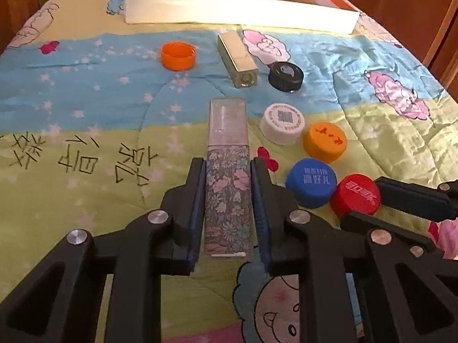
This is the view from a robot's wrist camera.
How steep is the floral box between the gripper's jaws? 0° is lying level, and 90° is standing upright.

12 degrees

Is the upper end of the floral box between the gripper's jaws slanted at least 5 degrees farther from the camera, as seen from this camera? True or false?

true

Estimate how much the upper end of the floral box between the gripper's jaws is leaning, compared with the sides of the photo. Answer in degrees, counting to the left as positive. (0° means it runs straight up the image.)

0

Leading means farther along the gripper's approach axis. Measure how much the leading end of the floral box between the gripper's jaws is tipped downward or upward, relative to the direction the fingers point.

38 degrees up

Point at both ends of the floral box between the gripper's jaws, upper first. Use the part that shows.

228,97 and 230,258

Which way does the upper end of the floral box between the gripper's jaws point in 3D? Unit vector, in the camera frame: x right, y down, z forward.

[-0.01, -0.93, 0.35]

